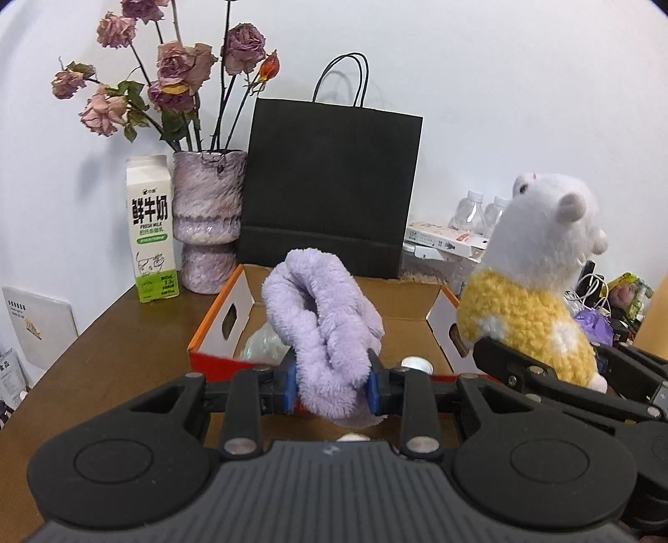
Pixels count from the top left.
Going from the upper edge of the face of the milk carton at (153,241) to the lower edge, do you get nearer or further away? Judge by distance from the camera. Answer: Further away
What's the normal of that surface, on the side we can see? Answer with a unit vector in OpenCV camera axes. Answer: (0.62, 0.35, -0.71)
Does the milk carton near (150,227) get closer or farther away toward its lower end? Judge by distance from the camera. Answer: Farther away
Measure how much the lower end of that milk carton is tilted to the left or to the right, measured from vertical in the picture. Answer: Right by 5 degrees
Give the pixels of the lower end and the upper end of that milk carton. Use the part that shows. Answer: (159,299) and (147,155)
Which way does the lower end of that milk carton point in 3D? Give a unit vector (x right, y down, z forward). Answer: (-0.07, 0.93, 0.36)
